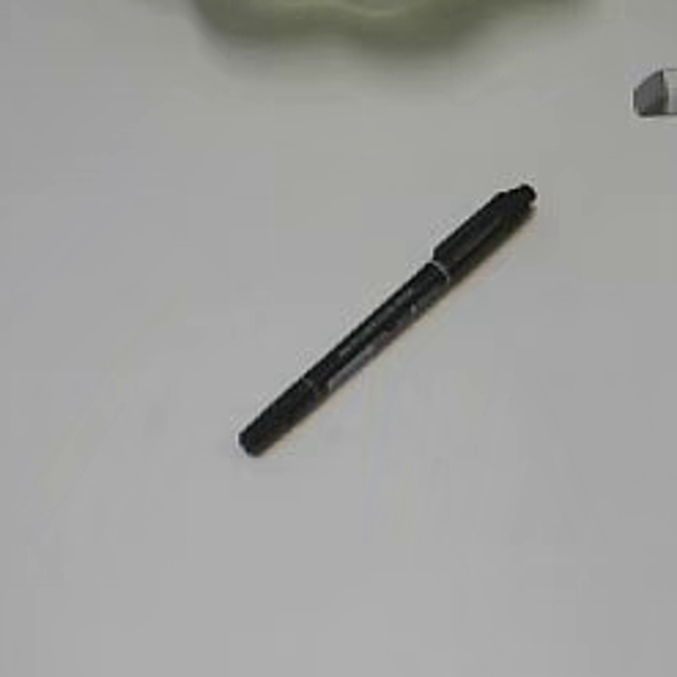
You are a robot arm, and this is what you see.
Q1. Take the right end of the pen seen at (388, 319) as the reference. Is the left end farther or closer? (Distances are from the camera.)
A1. Closer.

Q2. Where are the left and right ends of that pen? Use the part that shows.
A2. (245, 451) and (530, 187)

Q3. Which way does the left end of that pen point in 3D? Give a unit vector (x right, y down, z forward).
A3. [-0.68, 0.62, -0.39]

